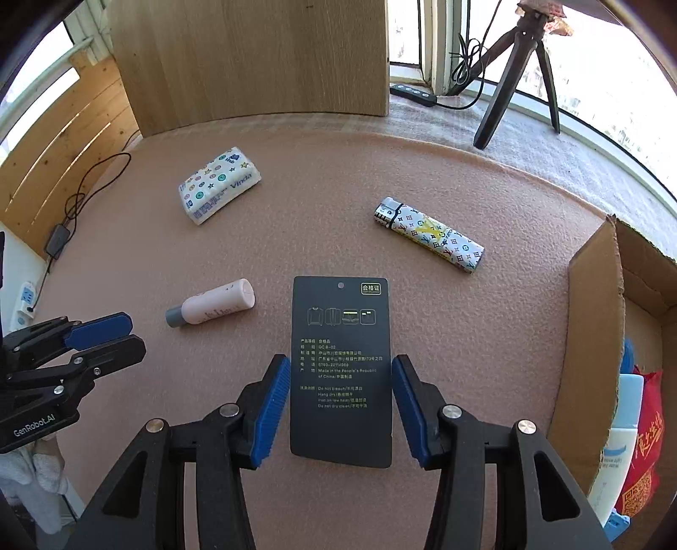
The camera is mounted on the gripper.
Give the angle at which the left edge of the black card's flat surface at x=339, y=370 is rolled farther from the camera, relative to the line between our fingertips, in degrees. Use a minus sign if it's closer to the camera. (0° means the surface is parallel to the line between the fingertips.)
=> 3
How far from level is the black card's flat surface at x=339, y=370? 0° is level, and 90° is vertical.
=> 9 deg
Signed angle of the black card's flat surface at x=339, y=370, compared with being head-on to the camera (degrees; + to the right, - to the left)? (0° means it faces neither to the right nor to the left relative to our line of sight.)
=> -3
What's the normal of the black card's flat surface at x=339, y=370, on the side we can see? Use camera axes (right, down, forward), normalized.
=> (-0.05, -0.35, -0.93)
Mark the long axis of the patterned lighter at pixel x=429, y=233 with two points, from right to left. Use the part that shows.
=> x=478, y=263 and x=377, y=205
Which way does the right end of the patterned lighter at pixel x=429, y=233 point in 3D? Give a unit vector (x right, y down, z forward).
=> (0.76, 0.51, -0.40)
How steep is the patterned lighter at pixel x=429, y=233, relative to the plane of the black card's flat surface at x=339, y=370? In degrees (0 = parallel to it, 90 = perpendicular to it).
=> 9 deg
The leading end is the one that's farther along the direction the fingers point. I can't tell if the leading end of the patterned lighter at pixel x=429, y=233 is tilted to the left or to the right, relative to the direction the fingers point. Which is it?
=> to the left
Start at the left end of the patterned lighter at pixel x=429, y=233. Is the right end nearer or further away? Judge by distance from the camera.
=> nearer
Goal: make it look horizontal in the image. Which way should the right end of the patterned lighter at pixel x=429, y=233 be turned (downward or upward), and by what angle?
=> turn it 29 deg upward
